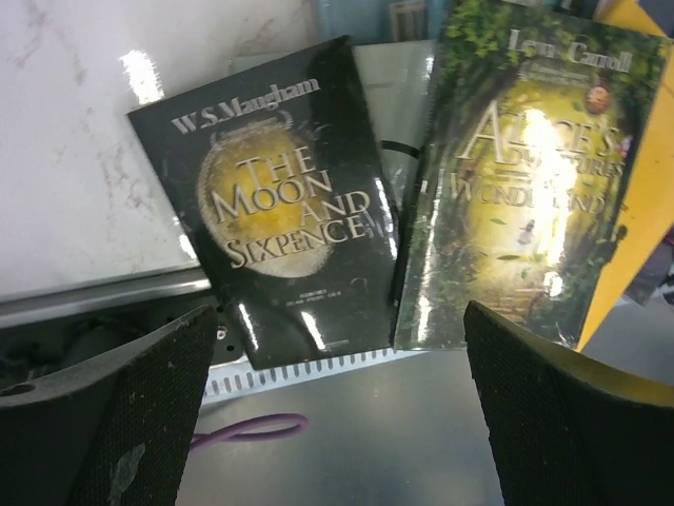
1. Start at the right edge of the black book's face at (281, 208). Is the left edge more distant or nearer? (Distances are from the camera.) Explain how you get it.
Normal (right, down, forward): (-0.09, 0.42, -0.90)
Result: More distant
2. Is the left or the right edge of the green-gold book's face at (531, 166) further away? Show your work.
Normal (right, down, forward): (0.19, 0.30, -0.94)
Result: Right
